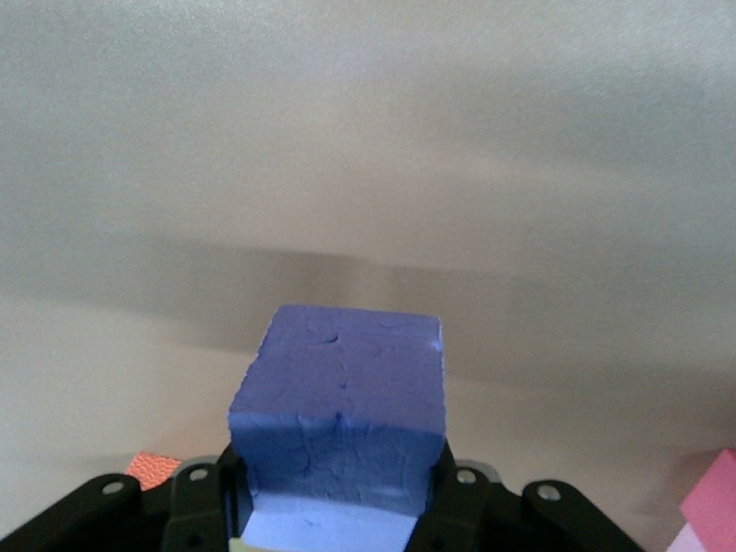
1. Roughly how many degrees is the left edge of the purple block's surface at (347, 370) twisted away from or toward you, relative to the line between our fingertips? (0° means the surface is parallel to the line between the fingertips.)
Toward by 4°
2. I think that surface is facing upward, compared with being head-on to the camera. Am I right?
Yes
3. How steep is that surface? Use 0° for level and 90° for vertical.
88°
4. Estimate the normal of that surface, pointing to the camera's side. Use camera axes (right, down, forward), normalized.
[0.05, -0.86, -0.51]
